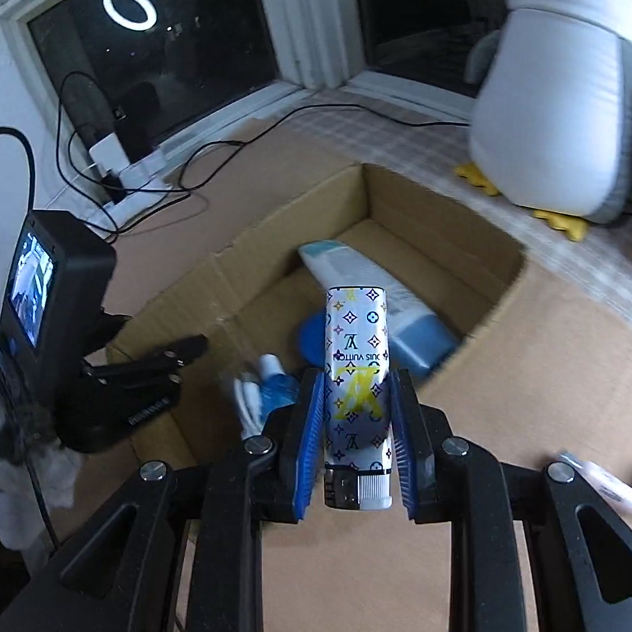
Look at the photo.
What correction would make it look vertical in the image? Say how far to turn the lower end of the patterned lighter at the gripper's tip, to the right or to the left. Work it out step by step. Ends: lower <358, 509>; upper <356, 287>
Result: 0°
